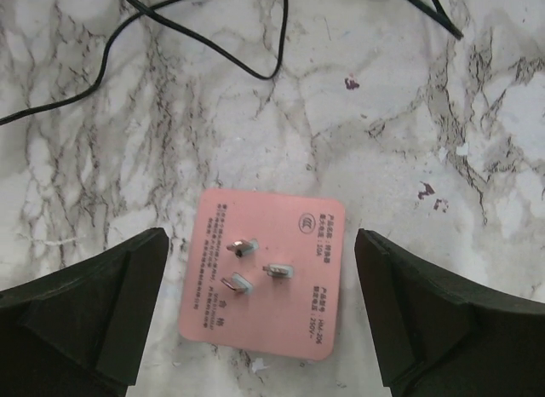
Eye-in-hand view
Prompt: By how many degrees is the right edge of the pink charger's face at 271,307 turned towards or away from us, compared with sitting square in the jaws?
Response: Towards by 7°.

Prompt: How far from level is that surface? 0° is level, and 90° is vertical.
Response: 3°.

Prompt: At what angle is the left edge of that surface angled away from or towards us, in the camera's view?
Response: Away by 8°.

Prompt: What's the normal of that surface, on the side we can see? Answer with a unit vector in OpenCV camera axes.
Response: x=-0.13, y=-0.23, z=-0.96

